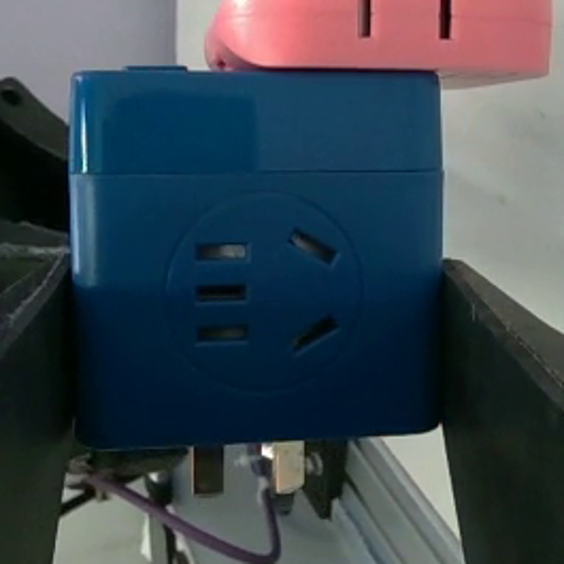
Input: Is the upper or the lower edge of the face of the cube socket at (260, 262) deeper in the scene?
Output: the lower edge
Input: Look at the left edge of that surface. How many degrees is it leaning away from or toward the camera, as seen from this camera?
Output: toward the camera by 6°
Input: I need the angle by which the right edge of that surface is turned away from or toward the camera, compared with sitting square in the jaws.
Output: away from the camera by 6°
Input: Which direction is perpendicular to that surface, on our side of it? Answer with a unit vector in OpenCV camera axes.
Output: (0.12, 0.20, -0.97)
